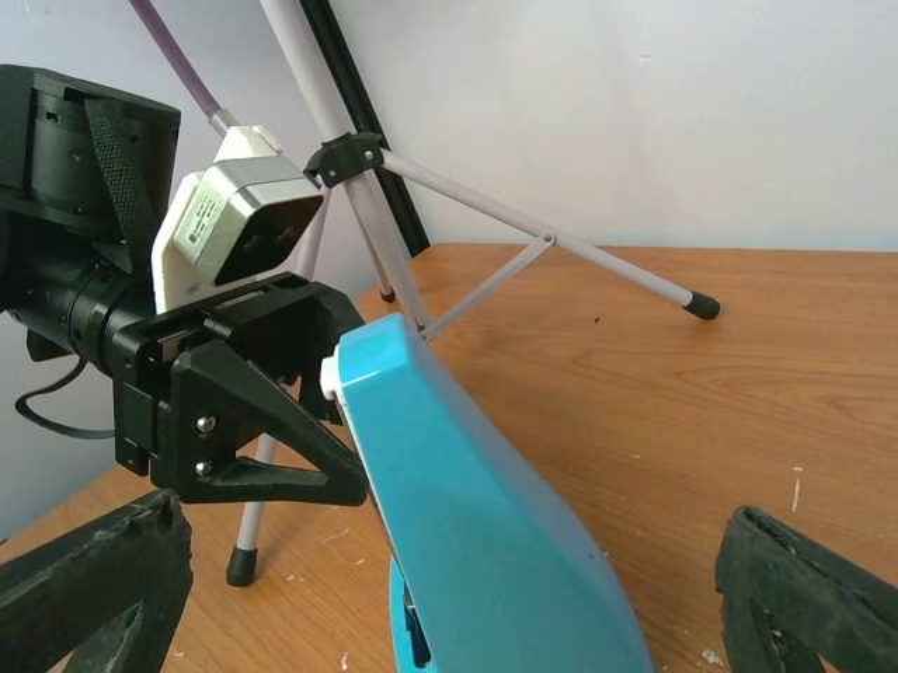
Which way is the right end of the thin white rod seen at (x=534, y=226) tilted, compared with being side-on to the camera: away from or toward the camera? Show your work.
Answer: Ends: right (x=691, y=299); left (x=381, y=157)
Axis, left to right (right, down, forward): [0.91, 0.39, 0.10]
Result: away
